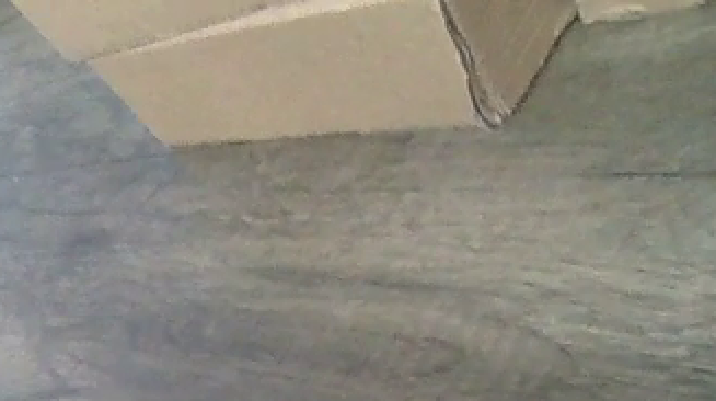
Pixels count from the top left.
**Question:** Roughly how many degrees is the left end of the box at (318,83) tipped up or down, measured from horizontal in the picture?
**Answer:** 2 deg down

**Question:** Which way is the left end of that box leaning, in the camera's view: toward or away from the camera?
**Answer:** away from the camera

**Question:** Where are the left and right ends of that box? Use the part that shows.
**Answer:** (94,93) and (565,74)

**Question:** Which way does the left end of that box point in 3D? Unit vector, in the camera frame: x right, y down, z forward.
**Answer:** (-0.84, -0.09, 0.53)

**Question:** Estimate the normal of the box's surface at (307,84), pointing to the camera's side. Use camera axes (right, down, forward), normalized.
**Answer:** (-0.39, 0.80, -0.46)

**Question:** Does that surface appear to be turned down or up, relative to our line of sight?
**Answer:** down

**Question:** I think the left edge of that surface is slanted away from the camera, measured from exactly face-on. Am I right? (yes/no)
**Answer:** yes

